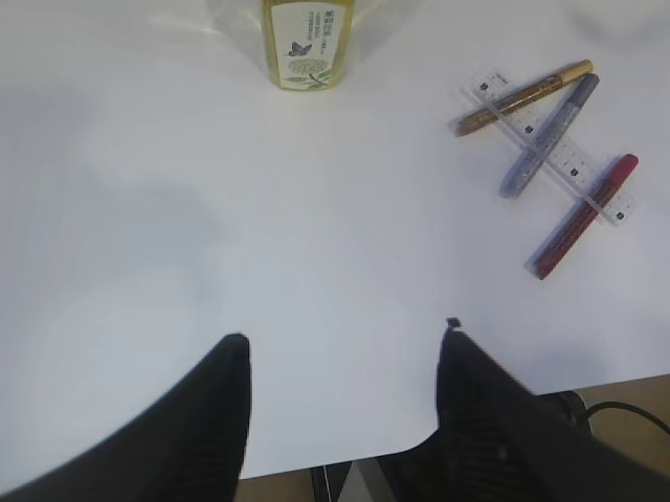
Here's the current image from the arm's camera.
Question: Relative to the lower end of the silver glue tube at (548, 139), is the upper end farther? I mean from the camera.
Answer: Yes.

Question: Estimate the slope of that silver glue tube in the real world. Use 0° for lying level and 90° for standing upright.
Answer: 3 deg.

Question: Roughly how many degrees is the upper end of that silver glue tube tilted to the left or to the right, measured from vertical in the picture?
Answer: To the right by 36 deg.

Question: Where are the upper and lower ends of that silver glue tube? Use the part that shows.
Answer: (595, 74) and (505, 197)

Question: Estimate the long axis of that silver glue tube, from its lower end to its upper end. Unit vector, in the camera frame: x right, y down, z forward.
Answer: (0.60, -0.79, 0.08)

